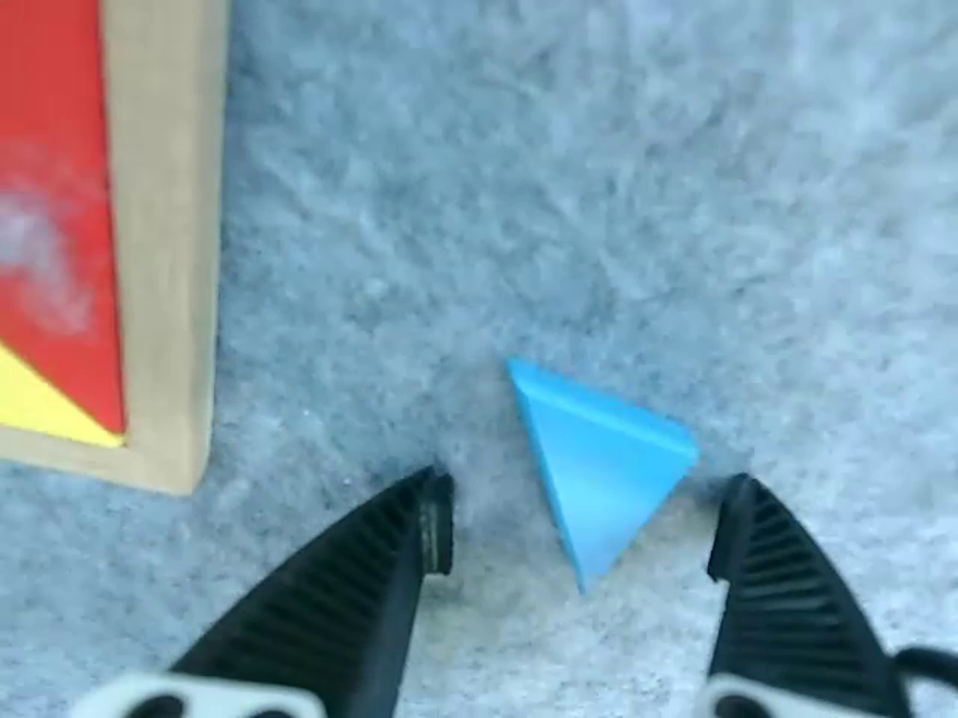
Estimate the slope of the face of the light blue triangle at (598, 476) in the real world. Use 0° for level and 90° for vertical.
3 deg
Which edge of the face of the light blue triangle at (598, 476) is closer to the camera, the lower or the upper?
The upper edge
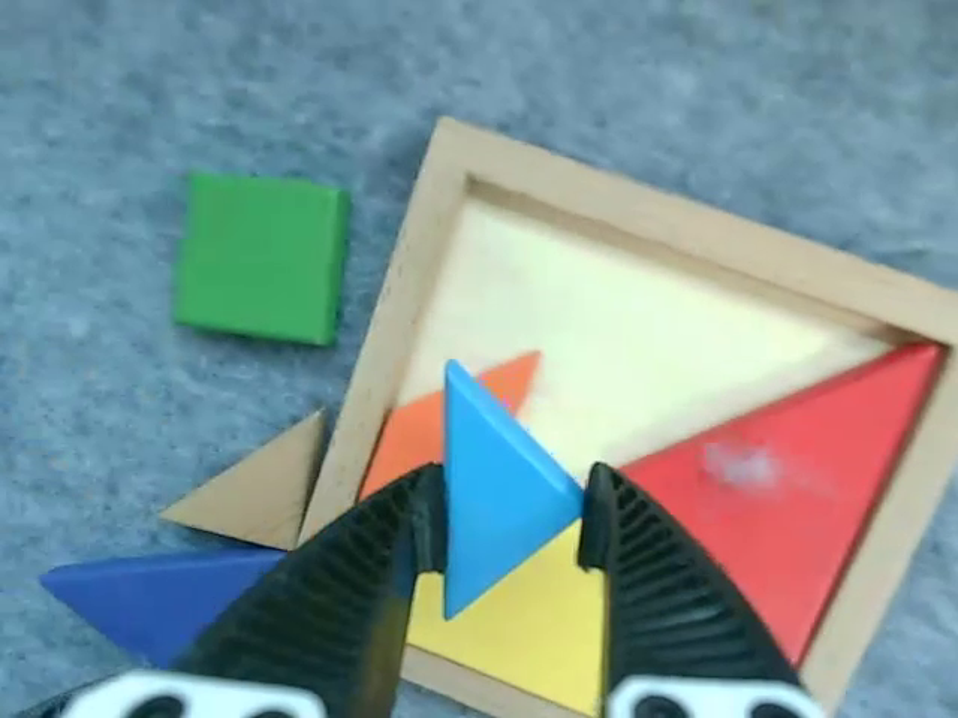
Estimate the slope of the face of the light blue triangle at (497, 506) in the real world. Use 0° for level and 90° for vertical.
8 deg
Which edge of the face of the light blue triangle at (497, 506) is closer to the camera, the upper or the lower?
The upper edge
